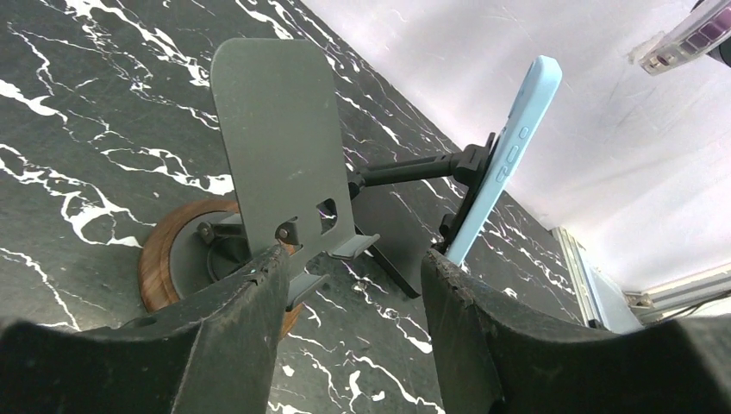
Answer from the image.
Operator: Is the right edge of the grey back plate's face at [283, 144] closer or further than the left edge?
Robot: further
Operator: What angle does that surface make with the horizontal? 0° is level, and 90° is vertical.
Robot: 35°
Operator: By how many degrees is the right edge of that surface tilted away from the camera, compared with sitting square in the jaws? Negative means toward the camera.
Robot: 57
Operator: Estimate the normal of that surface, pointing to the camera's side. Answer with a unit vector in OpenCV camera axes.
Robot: x=0.85, y=0.07, z=-0.53
